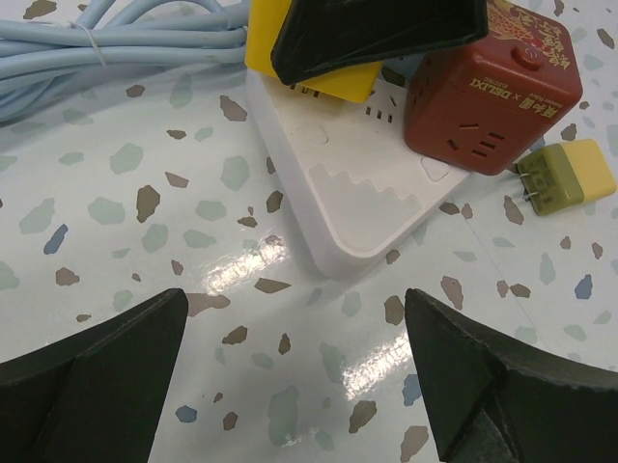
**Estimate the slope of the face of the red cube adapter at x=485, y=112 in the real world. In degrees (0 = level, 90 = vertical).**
78°

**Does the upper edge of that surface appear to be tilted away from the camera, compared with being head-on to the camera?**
nope

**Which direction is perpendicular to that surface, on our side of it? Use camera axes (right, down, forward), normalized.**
(-0.26, 0.82, -0.50)

